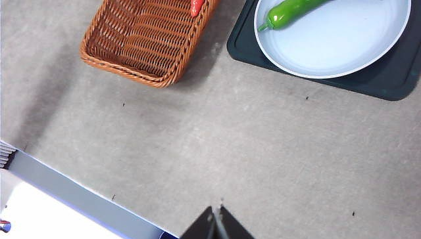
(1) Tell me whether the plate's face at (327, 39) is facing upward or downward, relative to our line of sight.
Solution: Up.
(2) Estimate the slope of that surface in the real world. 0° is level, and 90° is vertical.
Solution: 2°.
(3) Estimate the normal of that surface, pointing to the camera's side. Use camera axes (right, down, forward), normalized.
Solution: x=-0.34, y=-0.35, z=-0.87
